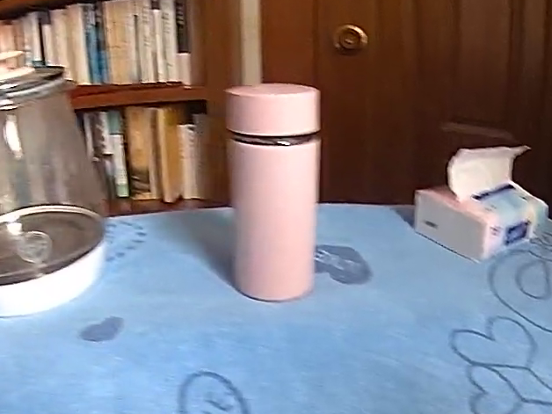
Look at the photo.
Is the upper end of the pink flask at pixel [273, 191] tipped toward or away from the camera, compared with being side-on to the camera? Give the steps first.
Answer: Ends: upper [265, 84]; lower [280, 300]
Axis, lower to upper (right, down, forward): x=-0.06, y=-0.94, z=-0.33
Result: Toward.
